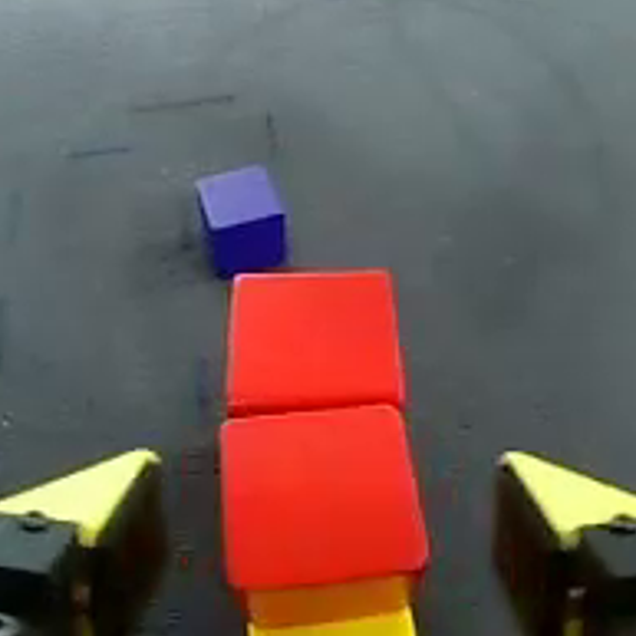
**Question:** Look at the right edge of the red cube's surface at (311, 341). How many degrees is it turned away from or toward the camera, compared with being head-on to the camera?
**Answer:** 0°

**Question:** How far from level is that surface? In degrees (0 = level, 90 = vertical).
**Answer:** 0°

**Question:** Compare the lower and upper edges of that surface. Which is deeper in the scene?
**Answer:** Upper

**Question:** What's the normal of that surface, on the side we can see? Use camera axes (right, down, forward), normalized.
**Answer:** (0.01, -0.60, -0.80)

